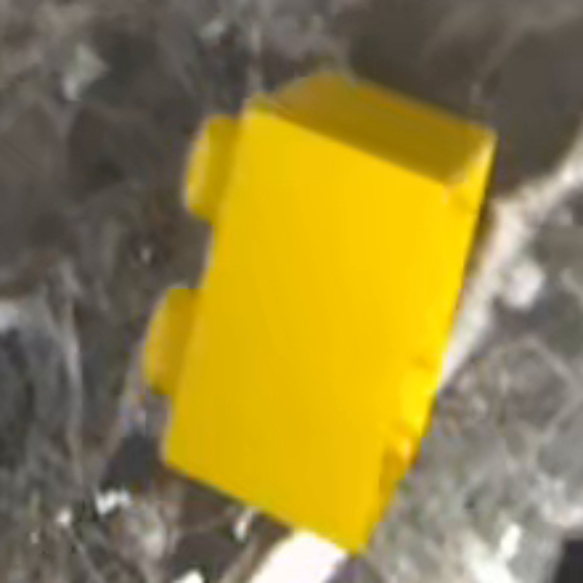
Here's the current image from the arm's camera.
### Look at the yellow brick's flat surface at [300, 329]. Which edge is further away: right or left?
left

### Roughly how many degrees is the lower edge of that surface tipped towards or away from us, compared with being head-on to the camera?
16° away

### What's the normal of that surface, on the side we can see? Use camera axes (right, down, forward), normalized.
(-0.21, 0.26, -0.94)

